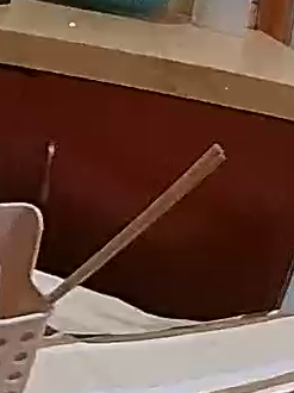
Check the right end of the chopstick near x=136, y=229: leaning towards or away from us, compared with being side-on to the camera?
towards us

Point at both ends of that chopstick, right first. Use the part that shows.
x=223, y=148 and x=44, y=305

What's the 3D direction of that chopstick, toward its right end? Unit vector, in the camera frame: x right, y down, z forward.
x=0.74, y=-0.64, z=-0.20

